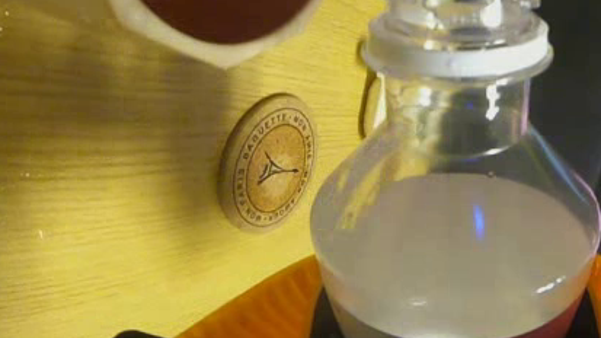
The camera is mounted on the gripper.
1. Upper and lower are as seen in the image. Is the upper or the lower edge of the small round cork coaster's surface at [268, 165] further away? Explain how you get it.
Normal (right, down, forward): x=0.82, y=0.22, z=-0.54
Result: lower
